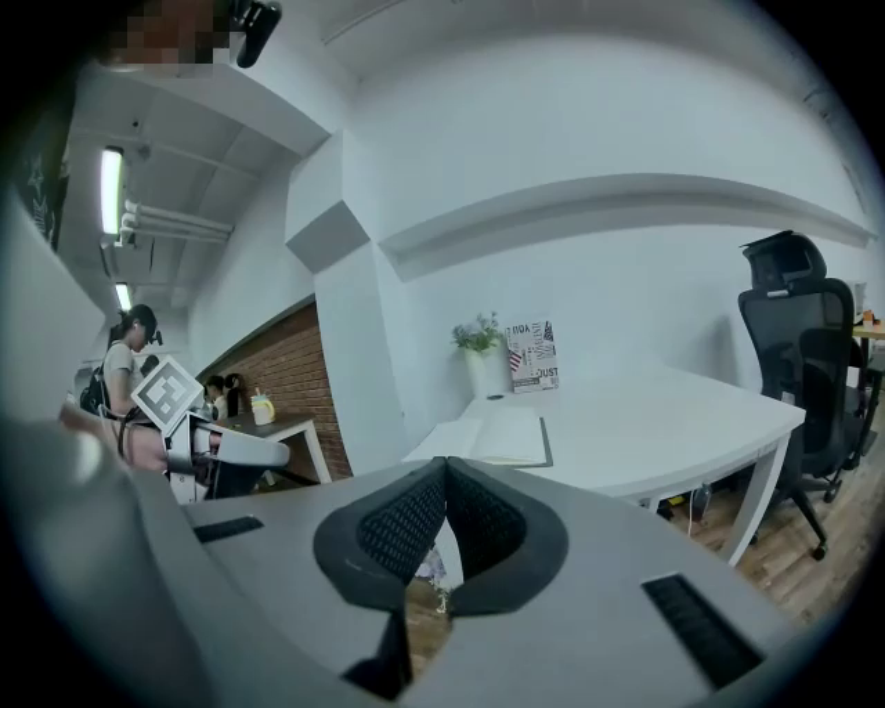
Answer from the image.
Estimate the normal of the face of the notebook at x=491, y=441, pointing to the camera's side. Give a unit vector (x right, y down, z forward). x=-0.20, y=-0.98, z=0.00
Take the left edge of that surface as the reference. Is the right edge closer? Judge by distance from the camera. yes
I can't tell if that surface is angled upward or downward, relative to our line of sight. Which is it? up
